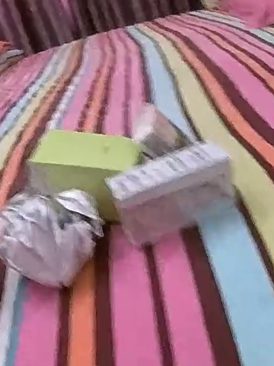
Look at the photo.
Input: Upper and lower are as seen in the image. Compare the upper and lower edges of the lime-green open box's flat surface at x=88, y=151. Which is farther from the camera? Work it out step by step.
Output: Normal (right, down, forward): (0.04, -0.82, -0.57)
Result: Upper.
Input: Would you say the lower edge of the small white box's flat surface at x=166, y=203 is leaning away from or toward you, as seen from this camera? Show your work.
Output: Normal (right, down, forward): (0.30, 0.43, -0.85)
Result: Away.
